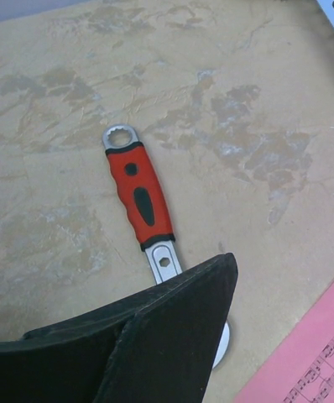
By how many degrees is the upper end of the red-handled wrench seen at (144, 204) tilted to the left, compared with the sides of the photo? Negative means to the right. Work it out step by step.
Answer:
Ends: upper (117, 125); lower (170, 279)
Result: 19
